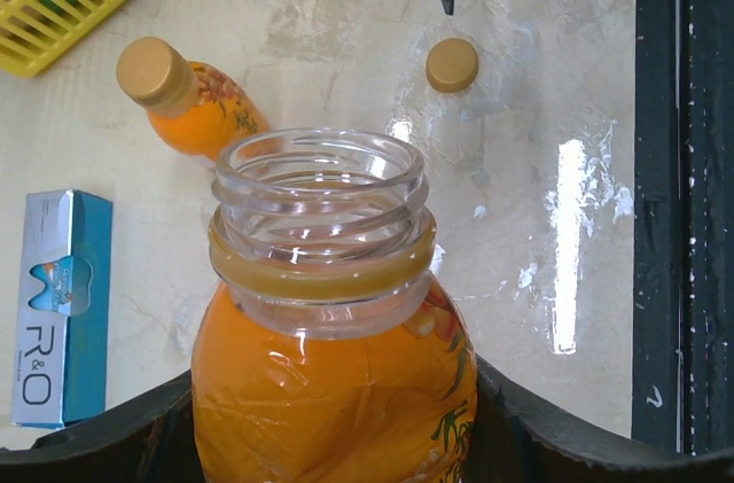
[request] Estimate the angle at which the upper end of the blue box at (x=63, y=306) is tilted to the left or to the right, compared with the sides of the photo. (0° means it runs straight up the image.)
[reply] 2 deg to the right.
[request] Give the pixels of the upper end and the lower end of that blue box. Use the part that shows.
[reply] (x=68, y=190) and (x=58, y=427)
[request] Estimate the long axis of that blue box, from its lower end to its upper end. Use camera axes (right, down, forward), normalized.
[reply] x=-0.03, y=-0.98, z=0.20
